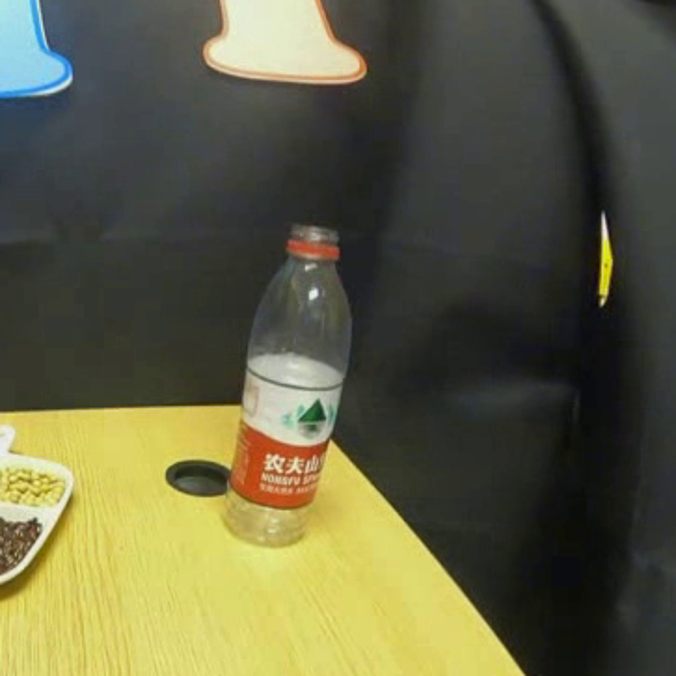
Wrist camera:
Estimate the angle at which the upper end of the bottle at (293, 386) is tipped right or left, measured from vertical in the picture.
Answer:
Right by 9 degrees
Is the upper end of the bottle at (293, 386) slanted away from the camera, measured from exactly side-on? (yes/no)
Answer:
No
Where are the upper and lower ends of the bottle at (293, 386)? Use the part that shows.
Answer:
(312, 226) and (259, 544)
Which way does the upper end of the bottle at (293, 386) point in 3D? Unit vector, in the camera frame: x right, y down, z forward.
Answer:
(0.16, -0.98, -0.08)
